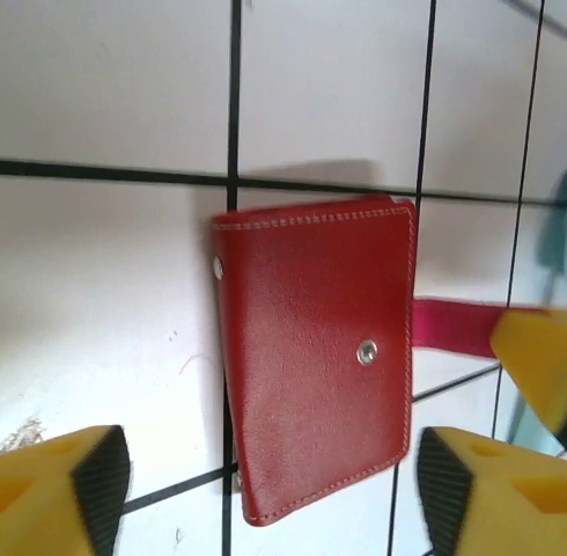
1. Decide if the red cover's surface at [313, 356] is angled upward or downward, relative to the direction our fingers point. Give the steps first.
Normal (right, down, forward): x=0.51, y=0.18, z=-0.84
Fingers: x=-0.03, y=-0.44, z=0.90
Result: up
